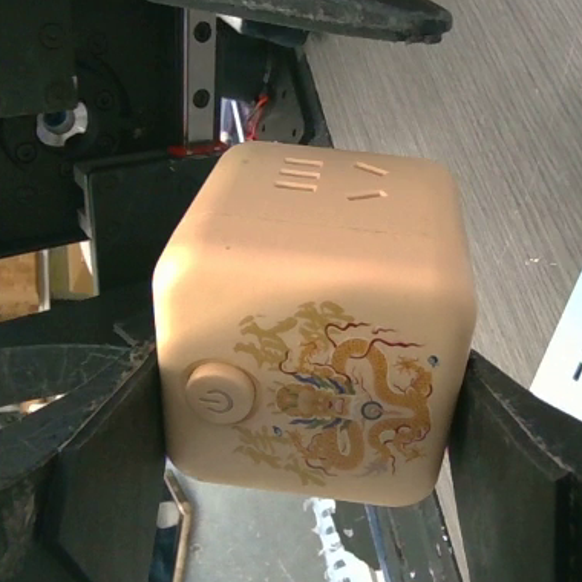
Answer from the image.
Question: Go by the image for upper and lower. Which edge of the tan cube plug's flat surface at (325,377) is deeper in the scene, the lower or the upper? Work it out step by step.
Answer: Normal (right, down, forward): x=-0.14, y=0.50, z=-0.86
Result: lower

